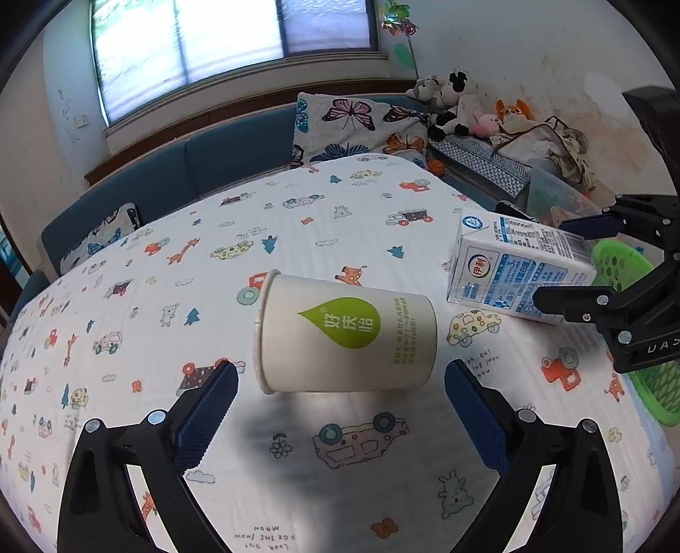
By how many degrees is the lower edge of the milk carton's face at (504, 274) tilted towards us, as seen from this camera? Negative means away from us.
-44

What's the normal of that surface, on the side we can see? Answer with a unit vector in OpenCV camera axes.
x=-0.37, y=0.70, z=-0.61

